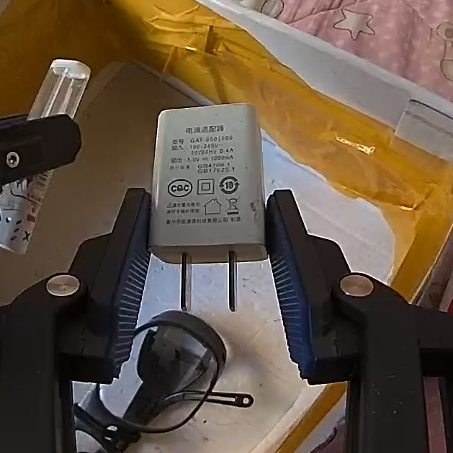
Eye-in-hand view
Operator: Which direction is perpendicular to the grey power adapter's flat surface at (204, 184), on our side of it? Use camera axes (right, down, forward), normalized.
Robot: x=-0.15, y=-0.30, z=-0.94
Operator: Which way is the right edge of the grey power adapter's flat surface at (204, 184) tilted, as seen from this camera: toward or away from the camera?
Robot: Toward the camera.
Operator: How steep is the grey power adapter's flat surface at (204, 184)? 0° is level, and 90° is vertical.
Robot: 4°.
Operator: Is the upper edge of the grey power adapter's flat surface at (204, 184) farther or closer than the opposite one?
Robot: Farther.
